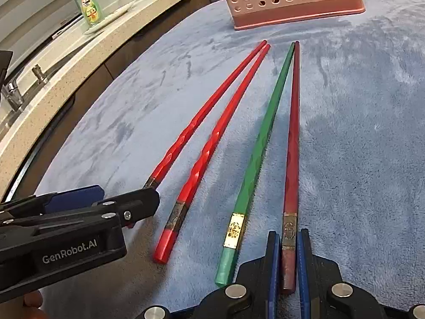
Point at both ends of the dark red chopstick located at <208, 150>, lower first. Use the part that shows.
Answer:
<158, 263> and <269, 43>
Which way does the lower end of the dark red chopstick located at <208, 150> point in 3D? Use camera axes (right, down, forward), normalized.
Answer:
[-0.37, 0.77, -0.53]
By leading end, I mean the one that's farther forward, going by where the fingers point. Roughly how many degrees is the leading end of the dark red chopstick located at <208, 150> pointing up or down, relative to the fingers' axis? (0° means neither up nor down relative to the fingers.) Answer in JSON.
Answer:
{"direction": "up", "degrees": 40}
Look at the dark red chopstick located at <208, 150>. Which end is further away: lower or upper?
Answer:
Upper.
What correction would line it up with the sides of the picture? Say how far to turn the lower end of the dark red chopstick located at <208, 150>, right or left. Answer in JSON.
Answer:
{"turn": "right", "degrees": 27}
